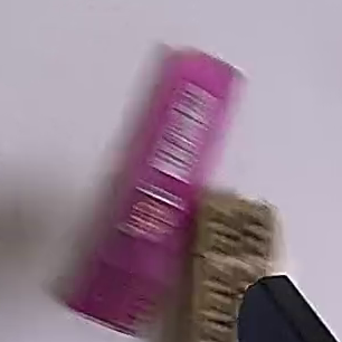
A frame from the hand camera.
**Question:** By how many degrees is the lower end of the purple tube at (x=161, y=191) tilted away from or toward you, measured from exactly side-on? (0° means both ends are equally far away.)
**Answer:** 17 degrees toward.

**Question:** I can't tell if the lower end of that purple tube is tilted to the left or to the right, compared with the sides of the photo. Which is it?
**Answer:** Left.

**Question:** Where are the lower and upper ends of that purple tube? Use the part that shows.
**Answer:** (x=113, y=328) and (x=203, y=52)

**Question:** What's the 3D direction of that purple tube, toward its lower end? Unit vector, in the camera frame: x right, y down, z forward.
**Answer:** x=-0.29, y=0.90, z=-0.32

